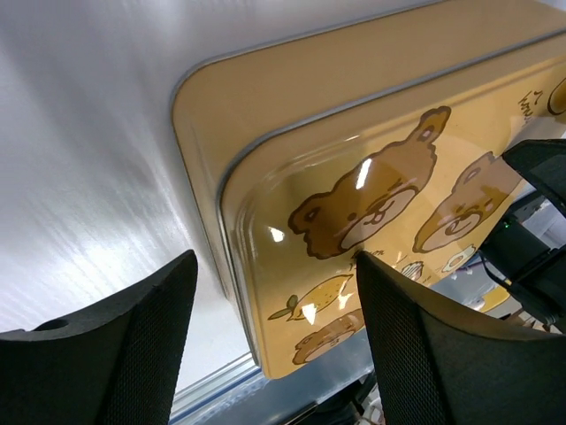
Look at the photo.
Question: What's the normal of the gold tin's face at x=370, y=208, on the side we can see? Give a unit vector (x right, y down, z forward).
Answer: [0.48, 0.65, -0.59]

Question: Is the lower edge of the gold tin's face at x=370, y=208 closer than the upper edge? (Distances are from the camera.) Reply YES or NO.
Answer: NO

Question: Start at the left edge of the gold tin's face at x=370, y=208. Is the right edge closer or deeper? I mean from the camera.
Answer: deeper

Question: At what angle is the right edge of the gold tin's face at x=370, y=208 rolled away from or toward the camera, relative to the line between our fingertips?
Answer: 28° away

